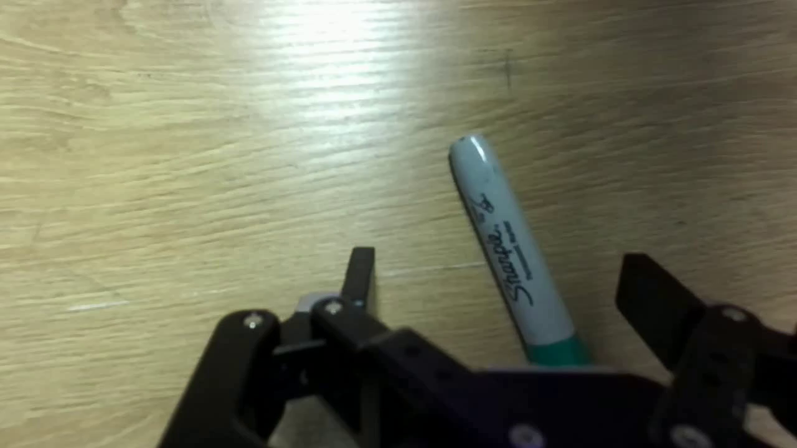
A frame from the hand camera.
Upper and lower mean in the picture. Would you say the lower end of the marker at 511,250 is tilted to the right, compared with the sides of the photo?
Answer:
yes
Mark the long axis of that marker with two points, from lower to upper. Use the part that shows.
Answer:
564,371 and 462,138
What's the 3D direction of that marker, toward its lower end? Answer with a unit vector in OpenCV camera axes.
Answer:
(0.39, 0.92, -0.04)
